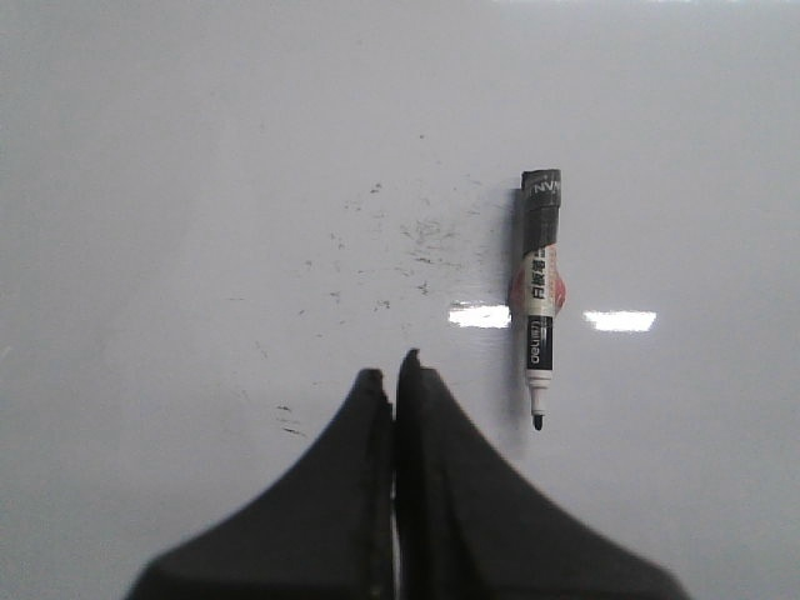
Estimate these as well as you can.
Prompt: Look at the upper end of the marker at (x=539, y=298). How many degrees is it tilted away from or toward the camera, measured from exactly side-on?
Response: away by 6 degrees

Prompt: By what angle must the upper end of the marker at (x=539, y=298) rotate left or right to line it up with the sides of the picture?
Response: turn it left by 1 degree

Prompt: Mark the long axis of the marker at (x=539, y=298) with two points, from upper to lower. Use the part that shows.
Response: (x=541, y=169) and (x=538, y=429)

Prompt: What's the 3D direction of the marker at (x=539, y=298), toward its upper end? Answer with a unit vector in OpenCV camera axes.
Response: [0.04, -1.00, 0.09]

